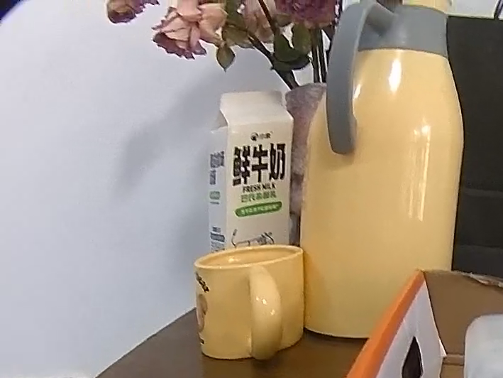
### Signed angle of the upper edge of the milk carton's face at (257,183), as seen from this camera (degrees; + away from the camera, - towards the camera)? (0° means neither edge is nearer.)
1

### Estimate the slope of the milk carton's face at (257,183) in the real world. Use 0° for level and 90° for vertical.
88 degrees

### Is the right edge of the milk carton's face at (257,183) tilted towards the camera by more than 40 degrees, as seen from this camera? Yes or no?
no

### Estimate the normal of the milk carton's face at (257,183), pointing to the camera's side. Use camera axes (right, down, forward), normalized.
x=0.31, y=-0.01, z=-0.95

